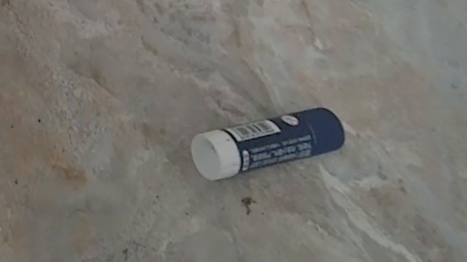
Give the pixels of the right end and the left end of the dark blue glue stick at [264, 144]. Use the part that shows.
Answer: [342, 125] and [193, 161]
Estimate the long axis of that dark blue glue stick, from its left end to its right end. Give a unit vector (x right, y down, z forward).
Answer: [0.75, -0.22, 0.62]
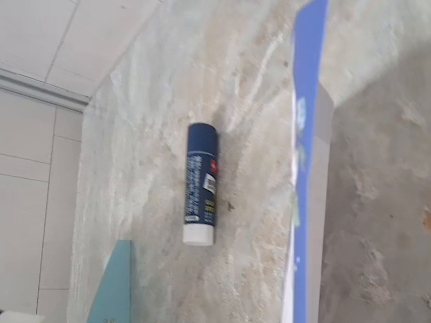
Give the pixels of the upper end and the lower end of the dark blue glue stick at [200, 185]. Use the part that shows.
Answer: [201, 123] and [199, 245]
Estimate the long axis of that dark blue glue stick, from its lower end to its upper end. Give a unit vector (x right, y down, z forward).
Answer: [0.03, -0.95, 0.32]
